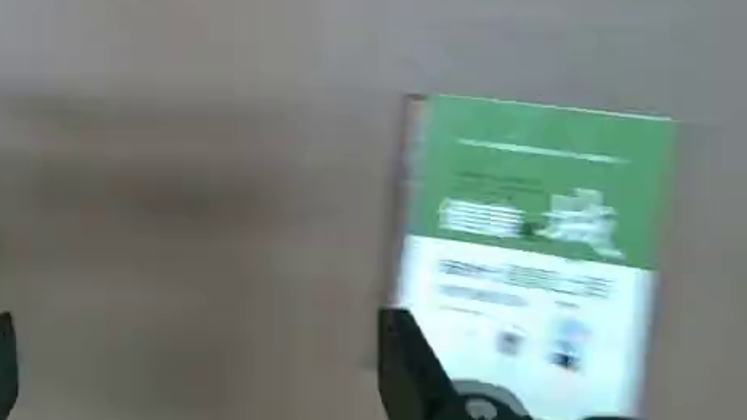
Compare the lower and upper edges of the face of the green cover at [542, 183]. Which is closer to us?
upper
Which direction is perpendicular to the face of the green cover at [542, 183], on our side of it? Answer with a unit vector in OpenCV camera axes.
(0.03, 0.22, -0.97)
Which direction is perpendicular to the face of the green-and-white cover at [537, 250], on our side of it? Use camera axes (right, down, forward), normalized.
(0.03, 0.22, -0.98)
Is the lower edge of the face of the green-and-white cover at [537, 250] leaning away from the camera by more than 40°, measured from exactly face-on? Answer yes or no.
no
